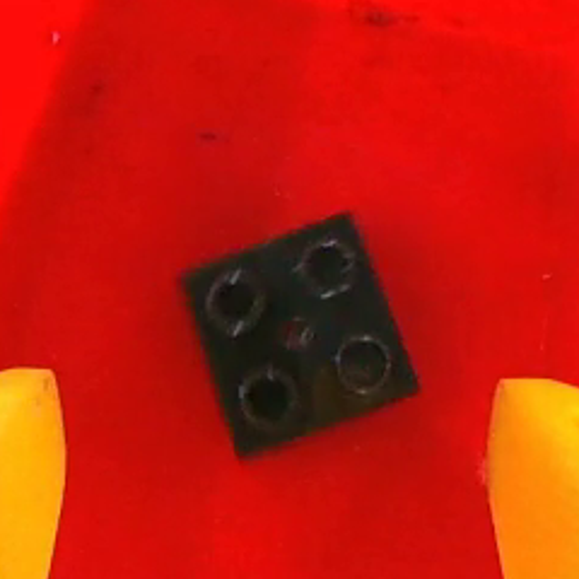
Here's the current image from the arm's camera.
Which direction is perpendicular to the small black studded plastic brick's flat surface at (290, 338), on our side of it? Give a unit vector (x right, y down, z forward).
(-0.04, -0.05, -1.00)

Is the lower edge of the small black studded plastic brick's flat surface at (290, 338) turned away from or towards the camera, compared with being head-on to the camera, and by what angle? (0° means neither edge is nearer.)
0 deg.

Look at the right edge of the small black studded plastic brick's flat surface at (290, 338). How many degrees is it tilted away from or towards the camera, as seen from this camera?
2 deg towards.

